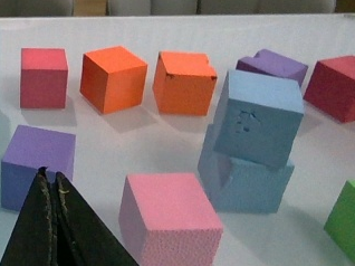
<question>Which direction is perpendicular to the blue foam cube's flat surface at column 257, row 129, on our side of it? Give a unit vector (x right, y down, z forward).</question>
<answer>x=-0.15, y=0.52, z=-0.84</answer>
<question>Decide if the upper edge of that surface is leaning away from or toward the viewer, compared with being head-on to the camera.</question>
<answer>Toward</answer>
